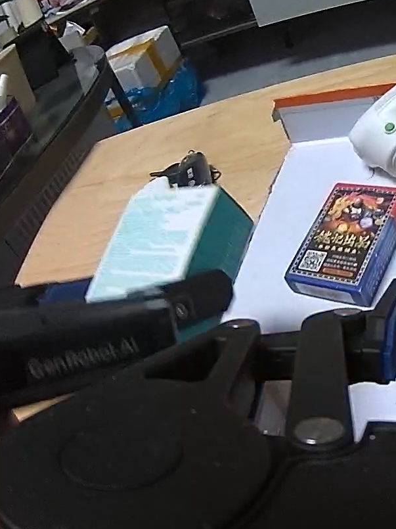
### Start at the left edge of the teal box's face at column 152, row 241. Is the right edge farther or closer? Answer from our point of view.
closer

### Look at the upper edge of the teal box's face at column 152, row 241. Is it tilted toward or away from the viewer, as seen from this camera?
away

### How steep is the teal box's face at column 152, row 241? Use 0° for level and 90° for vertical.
11 degrees

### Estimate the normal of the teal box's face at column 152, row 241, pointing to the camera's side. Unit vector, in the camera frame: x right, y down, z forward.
[-0.63, -0.48, -0.61]

